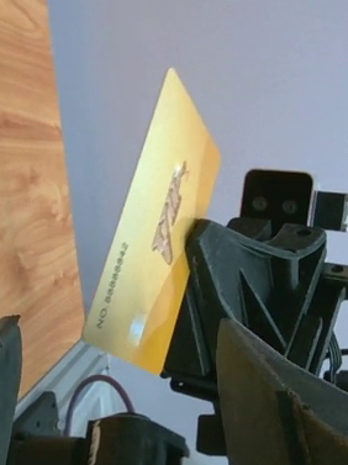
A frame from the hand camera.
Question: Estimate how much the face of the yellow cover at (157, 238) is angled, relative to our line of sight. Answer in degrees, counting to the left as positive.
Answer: -62

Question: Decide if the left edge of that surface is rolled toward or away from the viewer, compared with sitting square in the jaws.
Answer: Toward

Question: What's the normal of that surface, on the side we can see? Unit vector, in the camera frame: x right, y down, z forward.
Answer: [0.89, 0.13, -0.44]

